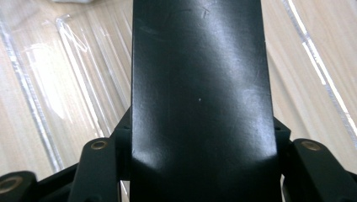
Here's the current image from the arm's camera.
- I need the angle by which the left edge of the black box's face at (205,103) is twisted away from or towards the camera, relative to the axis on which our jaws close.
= 1° towards the camera
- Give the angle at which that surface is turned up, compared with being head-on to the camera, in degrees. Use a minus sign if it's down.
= 8
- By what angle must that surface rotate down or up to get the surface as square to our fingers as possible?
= turn it 26° down
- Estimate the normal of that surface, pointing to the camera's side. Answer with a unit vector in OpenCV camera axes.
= x=0.03, y=-0.14, z=-0.99
